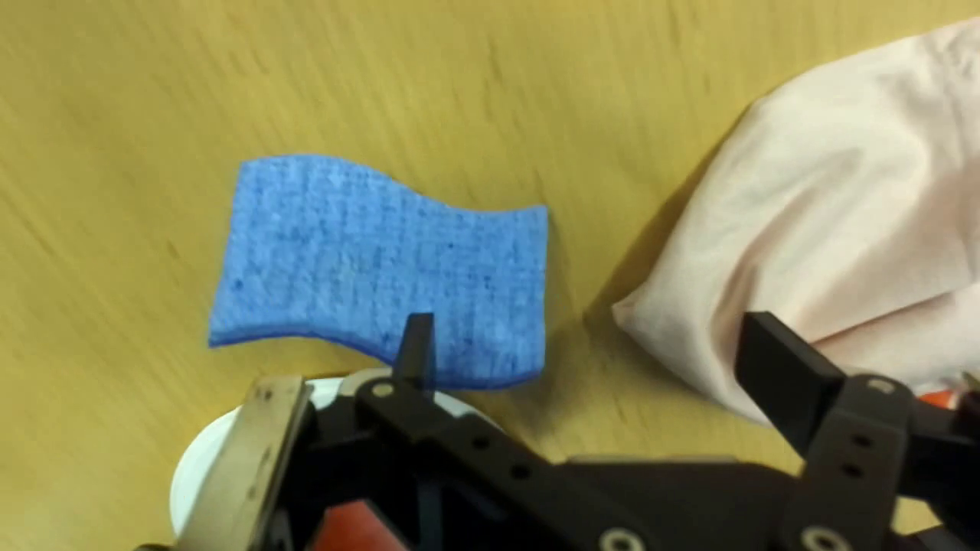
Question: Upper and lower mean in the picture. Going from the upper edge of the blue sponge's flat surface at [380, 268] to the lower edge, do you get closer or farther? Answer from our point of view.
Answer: Closer

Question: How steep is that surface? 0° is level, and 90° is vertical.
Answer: 43°

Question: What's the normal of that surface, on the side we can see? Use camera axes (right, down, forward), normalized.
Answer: (0.24, -0.25, -0.94)

